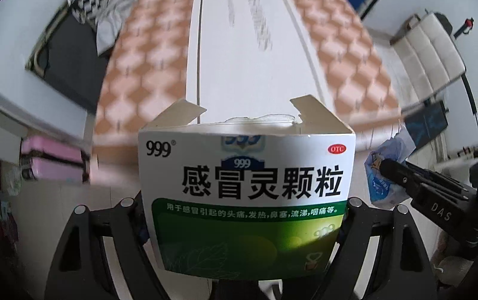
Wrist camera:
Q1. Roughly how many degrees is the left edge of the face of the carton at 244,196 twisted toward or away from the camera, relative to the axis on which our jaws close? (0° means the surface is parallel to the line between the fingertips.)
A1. Away by 4°.

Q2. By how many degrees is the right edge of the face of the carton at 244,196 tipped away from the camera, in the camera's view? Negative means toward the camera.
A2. -2

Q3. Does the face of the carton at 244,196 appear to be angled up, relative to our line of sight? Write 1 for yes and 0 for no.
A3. 0

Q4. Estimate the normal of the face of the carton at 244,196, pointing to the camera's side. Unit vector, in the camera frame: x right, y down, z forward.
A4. (-0.06, 0.14, -0.99)

